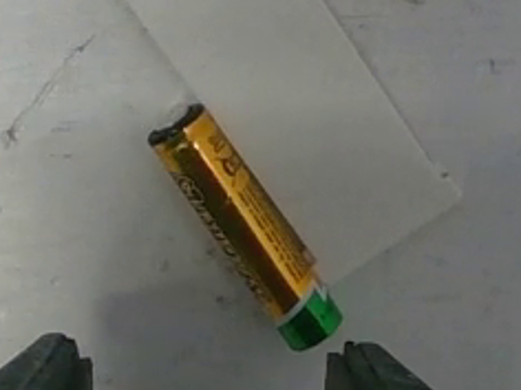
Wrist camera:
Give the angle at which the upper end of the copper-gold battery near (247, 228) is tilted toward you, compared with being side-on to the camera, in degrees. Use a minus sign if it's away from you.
15
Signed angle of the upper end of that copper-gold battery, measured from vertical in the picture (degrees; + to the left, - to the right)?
34
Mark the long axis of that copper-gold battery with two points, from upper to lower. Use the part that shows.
(172, 118) and (323, 339)
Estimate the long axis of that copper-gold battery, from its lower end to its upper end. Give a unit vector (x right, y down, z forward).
[-0.54, -0.81, -0.23]
